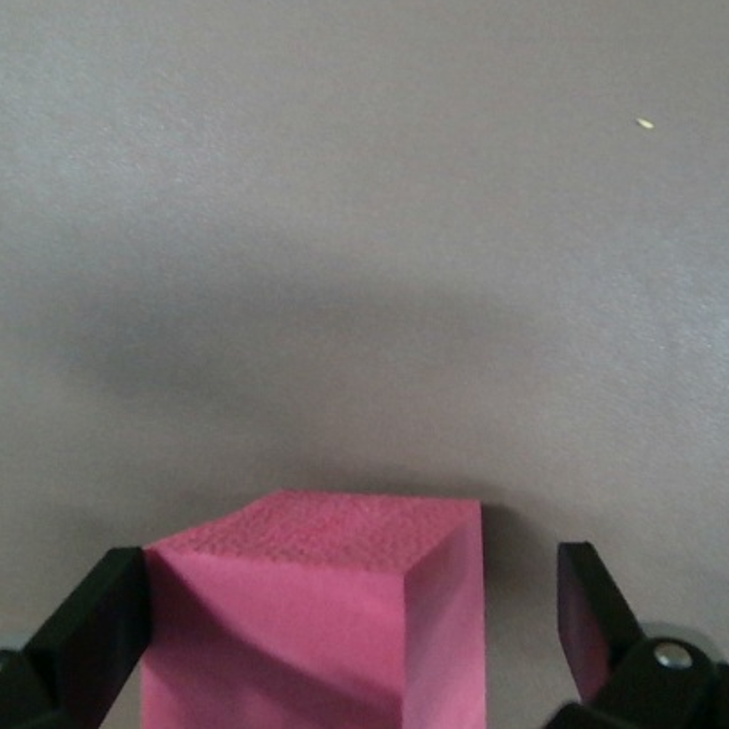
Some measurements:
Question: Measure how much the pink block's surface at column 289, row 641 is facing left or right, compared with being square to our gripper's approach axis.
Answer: 21 degrees left

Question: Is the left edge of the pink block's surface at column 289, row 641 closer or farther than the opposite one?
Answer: Farther

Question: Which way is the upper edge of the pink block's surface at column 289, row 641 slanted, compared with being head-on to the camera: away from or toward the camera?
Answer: Toward

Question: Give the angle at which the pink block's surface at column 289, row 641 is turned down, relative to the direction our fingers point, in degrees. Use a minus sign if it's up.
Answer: -7

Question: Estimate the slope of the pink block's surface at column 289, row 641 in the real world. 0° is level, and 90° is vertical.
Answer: 12 degrees

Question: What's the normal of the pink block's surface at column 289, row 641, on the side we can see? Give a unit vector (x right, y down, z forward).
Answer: x=-0.39, y=0.08, z=-0.92

